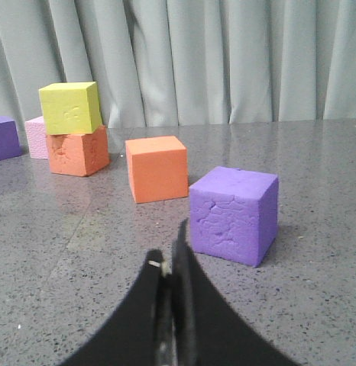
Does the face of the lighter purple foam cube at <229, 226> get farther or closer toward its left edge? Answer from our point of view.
farther

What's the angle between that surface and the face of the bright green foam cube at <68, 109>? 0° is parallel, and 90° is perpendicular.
27°

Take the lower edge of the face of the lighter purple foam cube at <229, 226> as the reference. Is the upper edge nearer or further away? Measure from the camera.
nearer

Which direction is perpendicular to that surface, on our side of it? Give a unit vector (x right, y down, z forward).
x=-0.47, y=0.35, z=-0.81

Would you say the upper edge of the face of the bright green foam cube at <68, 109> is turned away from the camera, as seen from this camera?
nope

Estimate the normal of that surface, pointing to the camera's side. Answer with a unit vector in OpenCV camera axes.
x=-0.02, y=0.40, z=-0.92

